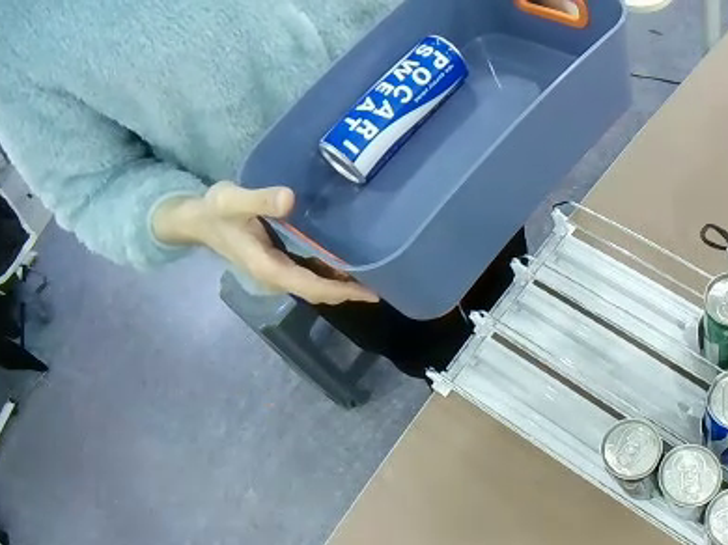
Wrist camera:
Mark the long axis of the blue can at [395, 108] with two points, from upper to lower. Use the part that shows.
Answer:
[455, 47] and [338, 172]
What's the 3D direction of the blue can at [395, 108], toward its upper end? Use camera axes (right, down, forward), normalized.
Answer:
x=0.61, y=-0.79, z=0.08
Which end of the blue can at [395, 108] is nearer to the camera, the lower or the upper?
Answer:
The lower end
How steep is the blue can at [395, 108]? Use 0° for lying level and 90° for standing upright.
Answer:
1 deg
